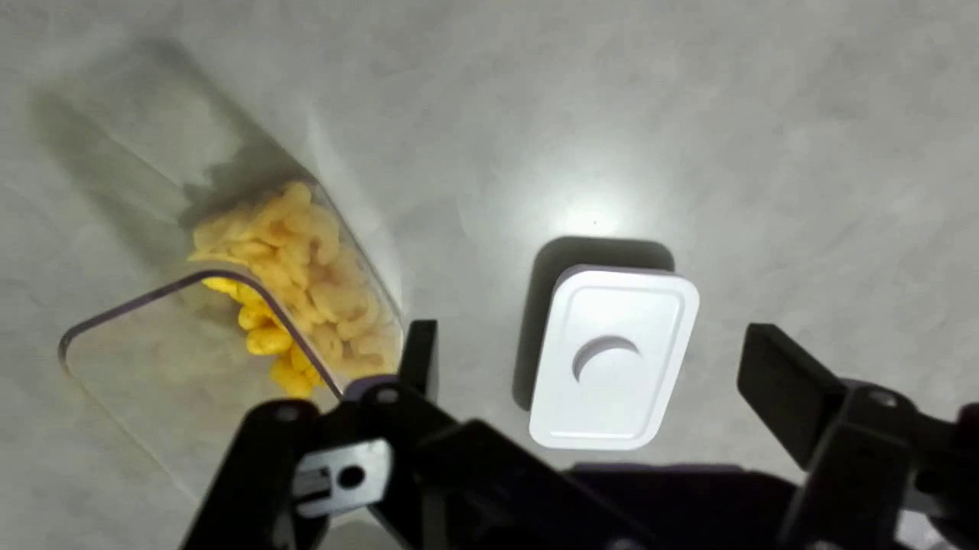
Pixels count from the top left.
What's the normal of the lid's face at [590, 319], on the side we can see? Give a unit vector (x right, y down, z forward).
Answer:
(0.07, 0.48, -0.88)
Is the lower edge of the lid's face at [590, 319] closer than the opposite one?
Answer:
No
